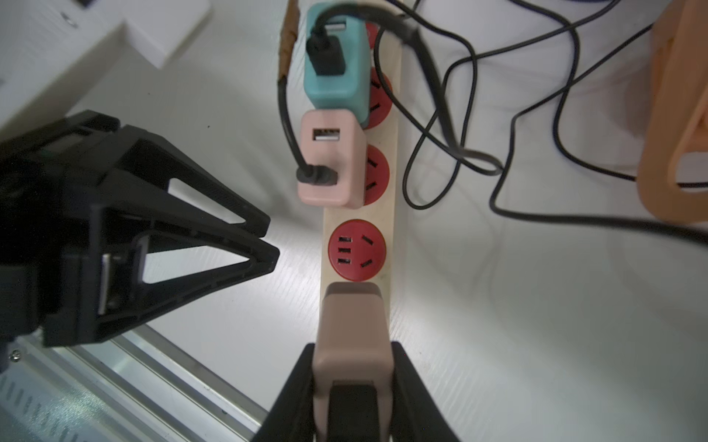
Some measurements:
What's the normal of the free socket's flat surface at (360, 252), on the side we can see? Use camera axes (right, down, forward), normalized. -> x=-0.11, y=0.03, z=-0.99
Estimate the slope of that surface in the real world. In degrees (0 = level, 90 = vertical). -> 0°
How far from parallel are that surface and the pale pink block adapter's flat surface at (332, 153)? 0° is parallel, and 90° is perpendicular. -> 2°
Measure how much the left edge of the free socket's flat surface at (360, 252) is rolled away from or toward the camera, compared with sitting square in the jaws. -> 7° away
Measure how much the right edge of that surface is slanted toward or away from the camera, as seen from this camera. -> 5° toward
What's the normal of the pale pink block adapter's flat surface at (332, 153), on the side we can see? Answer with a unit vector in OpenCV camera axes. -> x=-0.12, y=0.00, z=-0.99
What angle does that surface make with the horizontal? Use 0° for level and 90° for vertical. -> 2°
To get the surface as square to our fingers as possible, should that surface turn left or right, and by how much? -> turn it 8° right
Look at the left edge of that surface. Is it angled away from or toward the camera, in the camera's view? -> away
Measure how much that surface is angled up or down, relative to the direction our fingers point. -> 27° up
